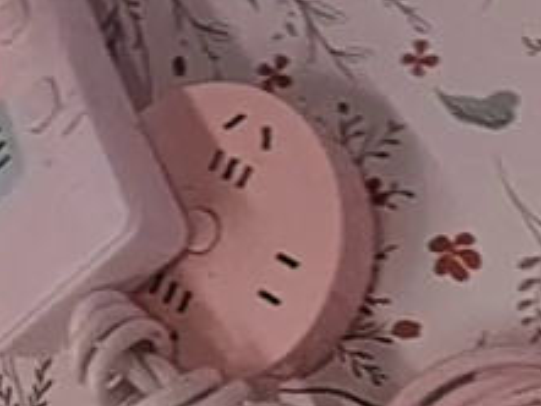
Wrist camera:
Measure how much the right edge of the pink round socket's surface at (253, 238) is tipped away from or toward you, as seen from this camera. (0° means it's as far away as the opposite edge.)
toward me by 28°
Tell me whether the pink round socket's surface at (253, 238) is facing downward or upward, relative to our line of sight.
upward
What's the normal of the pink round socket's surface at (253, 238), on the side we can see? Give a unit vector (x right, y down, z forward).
x=-0.45, y=-0.17, z=-0.88
